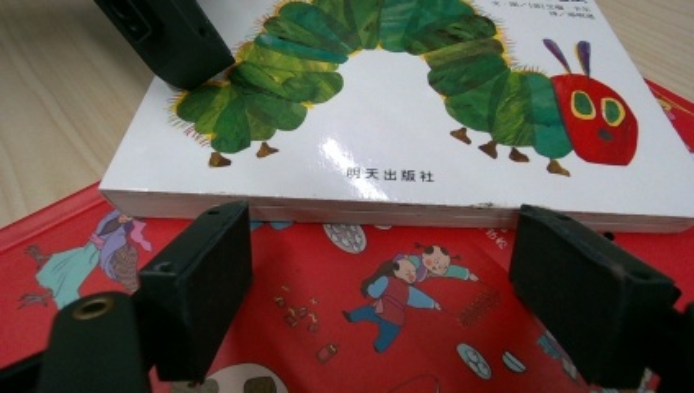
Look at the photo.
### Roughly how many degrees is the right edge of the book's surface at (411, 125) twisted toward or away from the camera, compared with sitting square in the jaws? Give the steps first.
Normal (right, down, forward): (0.03, -0.50, -0.87)
Line between the fingertips: (1.00, 0.01, 0.01)
Result: 1° away

